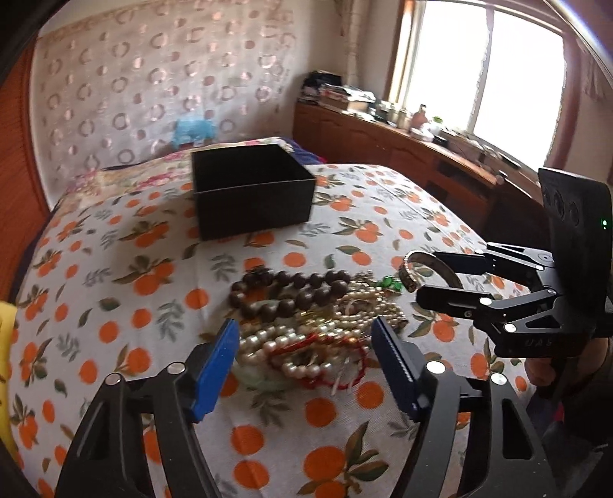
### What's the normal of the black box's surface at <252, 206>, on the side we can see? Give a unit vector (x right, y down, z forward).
x=0.43, y=0.65, z=-0.62

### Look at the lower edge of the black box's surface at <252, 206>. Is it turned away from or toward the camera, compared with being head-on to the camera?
away

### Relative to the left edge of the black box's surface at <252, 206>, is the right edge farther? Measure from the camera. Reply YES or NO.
YES

